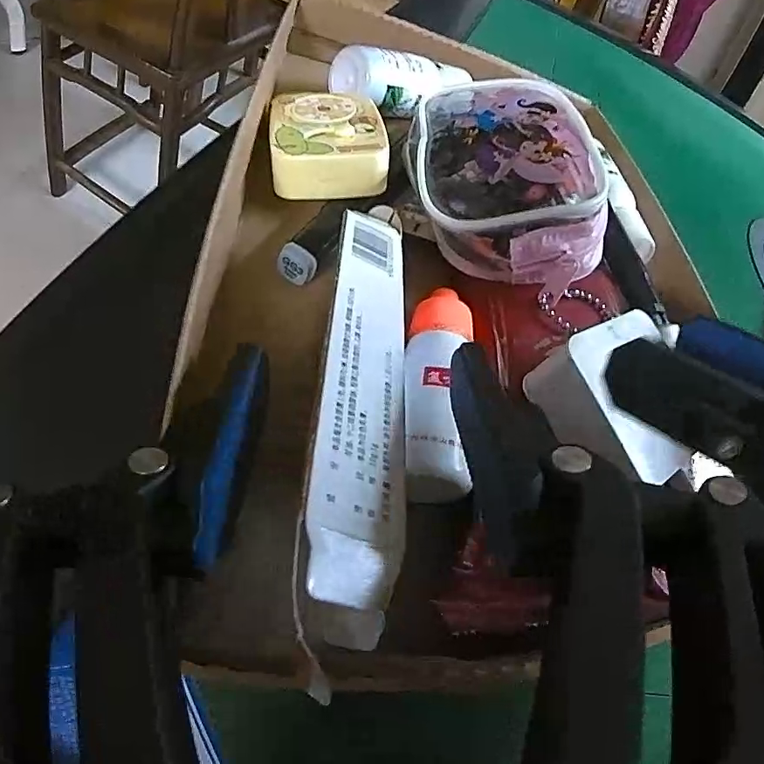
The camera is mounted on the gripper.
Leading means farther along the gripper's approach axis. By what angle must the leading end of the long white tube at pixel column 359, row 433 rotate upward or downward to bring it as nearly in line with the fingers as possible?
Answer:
Turn it down by 15°
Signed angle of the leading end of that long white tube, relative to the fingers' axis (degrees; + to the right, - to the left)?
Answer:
5
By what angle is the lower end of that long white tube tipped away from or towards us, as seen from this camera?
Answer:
Towards by 44°
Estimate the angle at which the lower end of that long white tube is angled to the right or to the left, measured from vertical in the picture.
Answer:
Left by 5°
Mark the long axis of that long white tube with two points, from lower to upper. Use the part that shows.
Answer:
column 338, row 649 and column 378, row 213
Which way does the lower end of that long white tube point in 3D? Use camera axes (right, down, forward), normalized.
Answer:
x=-0.04, y=0.75, z=-0.67
